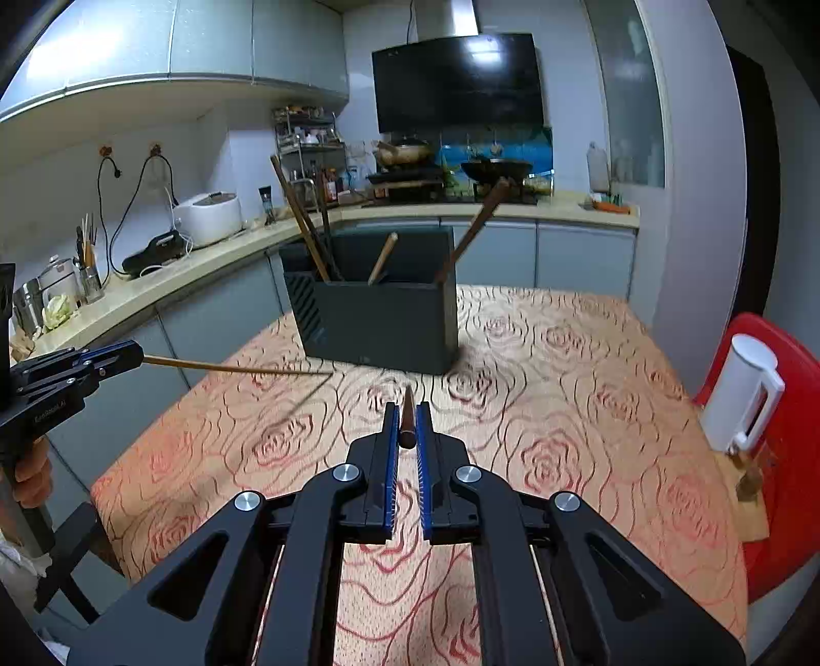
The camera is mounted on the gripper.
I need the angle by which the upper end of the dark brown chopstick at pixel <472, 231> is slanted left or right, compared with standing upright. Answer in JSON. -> {"direction": "right", "degrees": 33}
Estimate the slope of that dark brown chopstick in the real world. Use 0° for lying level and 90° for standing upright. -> 52 degrees
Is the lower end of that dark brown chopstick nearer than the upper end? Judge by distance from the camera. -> no
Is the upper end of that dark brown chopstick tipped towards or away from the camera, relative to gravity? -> towards
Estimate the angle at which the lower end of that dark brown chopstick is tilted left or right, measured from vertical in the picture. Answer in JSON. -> {"direction": "left", "degrees": 35}
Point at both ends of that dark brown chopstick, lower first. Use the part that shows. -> <436, 284> and <508, 180>
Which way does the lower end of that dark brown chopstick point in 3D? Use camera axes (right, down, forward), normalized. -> x=-0.38, y=0.53, z=0.76
